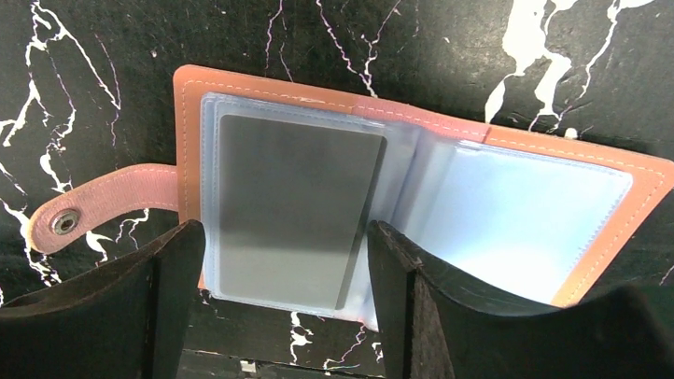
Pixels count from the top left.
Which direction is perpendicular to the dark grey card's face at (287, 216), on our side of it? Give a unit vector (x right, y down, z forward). (-0.05, 0.54, -0.84)
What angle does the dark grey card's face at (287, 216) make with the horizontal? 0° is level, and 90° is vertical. 2 deg.
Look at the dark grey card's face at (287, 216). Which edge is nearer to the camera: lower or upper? Upper.
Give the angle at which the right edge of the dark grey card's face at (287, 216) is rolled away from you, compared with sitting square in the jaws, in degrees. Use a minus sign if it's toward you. -8
